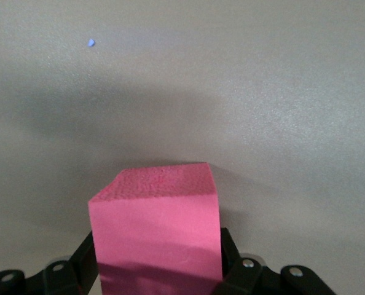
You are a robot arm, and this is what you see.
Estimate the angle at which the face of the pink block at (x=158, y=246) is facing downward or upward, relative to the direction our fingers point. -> Down by 2°.
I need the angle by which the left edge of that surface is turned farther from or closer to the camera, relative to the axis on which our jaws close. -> Farther by 5°.
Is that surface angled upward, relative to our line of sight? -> Nope.
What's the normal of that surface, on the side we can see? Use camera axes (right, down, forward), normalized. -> (-0.05, 0.14, -0.99)
